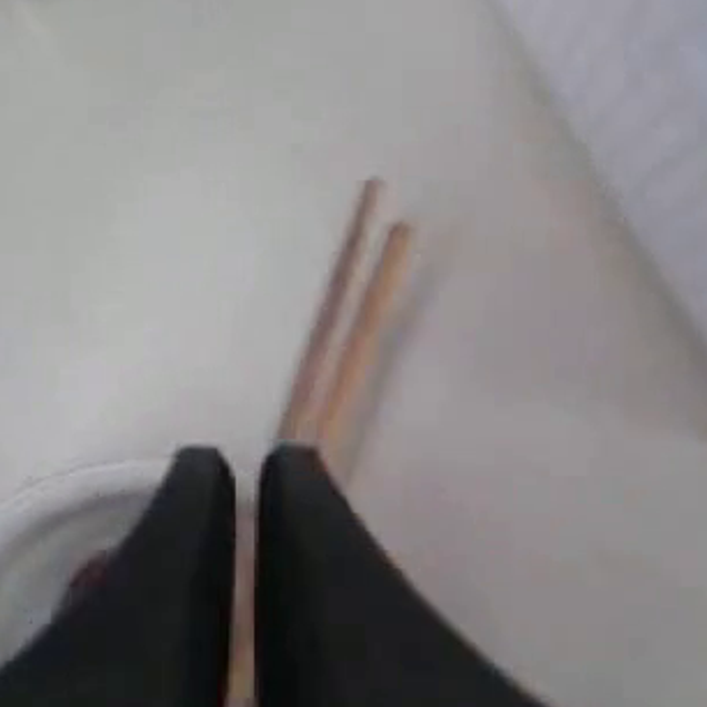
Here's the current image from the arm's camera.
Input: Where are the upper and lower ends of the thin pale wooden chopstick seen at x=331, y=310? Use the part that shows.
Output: x=375, y=178 and x=287, y=442
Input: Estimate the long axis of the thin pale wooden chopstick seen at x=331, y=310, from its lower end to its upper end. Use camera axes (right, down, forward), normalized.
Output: [0.31, -0.94, 0.11]
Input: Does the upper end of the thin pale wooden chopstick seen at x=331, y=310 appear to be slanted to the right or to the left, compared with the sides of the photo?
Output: Right.
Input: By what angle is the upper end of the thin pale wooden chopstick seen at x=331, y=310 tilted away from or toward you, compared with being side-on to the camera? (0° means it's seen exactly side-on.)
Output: Away by 8 deg.
